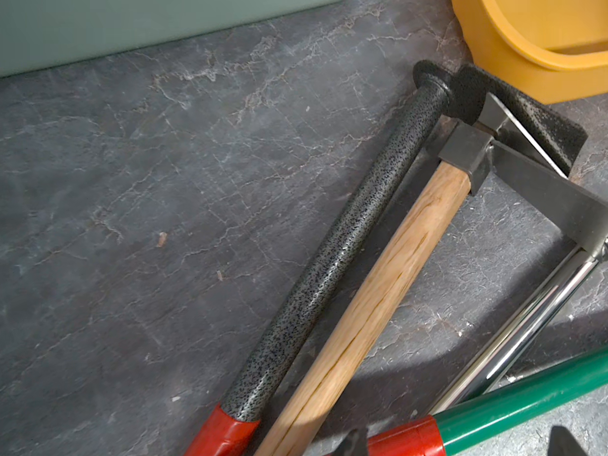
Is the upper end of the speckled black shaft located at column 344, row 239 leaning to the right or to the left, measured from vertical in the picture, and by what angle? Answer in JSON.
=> {"direction": "right", "degrees": 32}
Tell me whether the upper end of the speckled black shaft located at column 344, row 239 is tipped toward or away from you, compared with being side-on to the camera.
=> Away.
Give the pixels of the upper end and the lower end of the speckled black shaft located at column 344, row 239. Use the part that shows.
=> column 443, row 80 and column 233, row 418
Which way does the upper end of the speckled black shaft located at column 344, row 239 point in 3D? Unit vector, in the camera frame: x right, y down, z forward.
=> [0.55, -0.83, 0.09]
